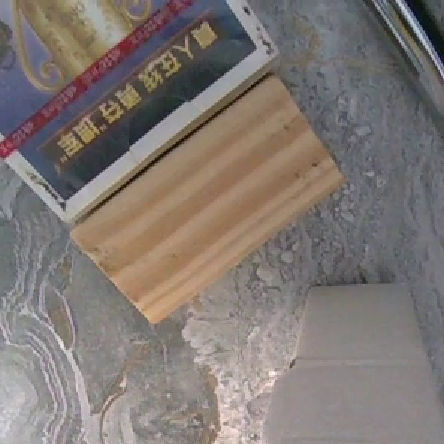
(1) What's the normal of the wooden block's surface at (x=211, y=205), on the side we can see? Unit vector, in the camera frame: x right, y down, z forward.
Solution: x=0.02, y=0.23, z=-0.97
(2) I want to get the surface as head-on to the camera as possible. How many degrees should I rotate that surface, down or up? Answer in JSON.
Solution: {"turn": "up", "degrees": 12}
